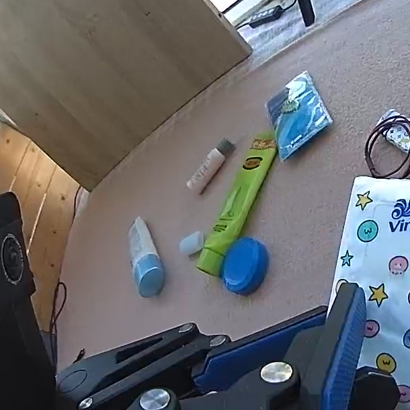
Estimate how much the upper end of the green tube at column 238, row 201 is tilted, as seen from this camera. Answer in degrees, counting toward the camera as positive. -18
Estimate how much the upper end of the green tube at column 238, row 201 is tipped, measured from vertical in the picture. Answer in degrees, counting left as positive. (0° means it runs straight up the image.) -25
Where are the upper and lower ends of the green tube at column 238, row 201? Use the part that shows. column 273, row 131 and column 207, row 273
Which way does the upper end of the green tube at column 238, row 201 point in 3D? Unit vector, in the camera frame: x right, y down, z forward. x=0.44, y=-0.86, z=0.26
